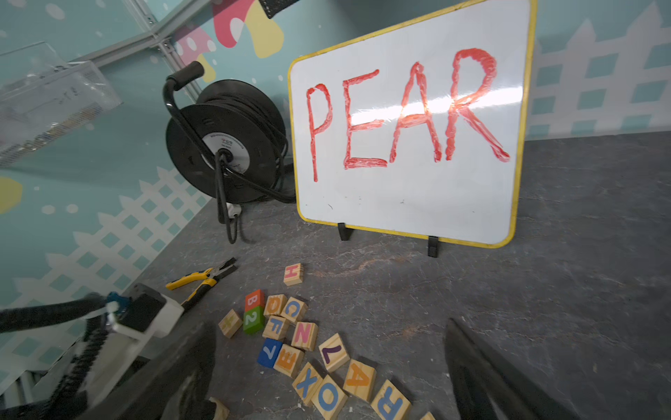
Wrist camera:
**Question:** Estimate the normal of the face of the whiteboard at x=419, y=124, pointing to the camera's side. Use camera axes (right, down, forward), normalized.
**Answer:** [-0.51, 0.22, -0.83]

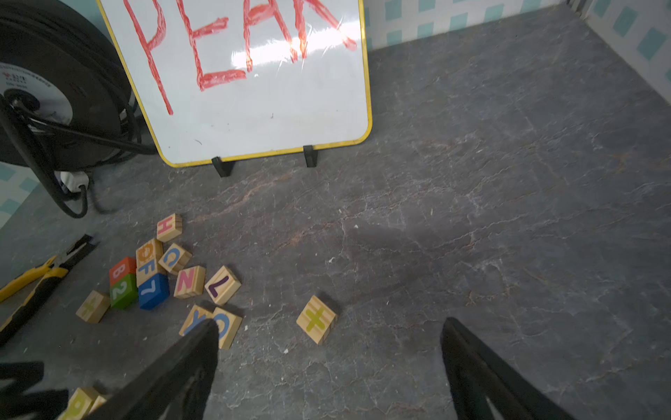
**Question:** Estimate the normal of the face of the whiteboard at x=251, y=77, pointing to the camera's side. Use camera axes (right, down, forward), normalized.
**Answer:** [-0.16, 0.43, -0.89]

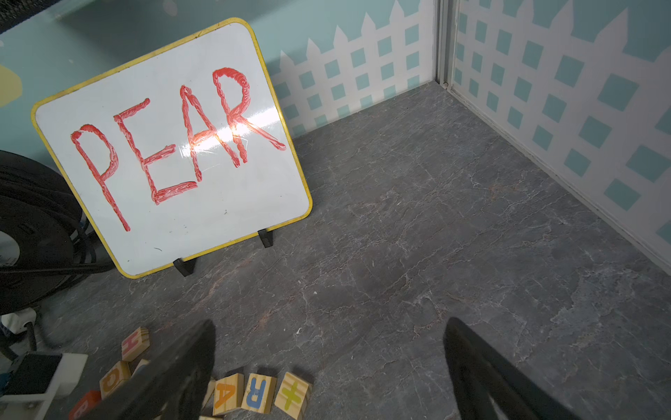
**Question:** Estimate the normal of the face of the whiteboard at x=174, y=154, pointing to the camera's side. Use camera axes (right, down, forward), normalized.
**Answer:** [0.04, 0.27, -0.96]

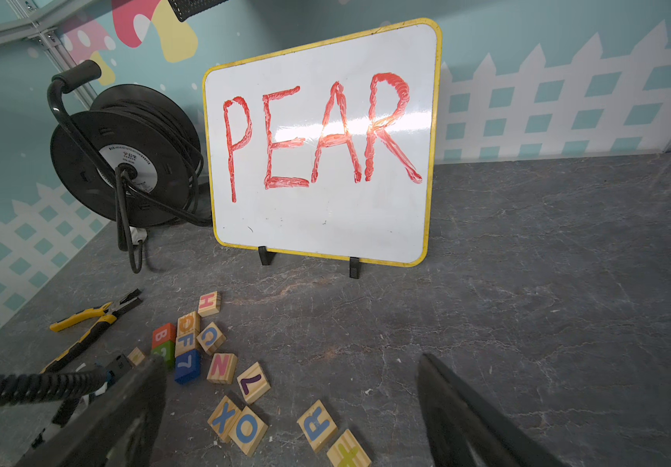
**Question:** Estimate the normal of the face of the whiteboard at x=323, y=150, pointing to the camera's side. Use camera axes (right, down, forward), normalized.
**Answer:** [-0.25, 0.21, -0.94]

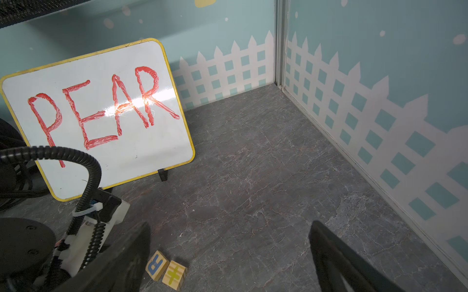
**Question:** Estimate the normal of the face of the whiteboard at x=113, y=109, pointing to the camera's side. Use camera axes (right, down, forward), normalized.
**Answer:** [0.14, 0.20, -0.97]

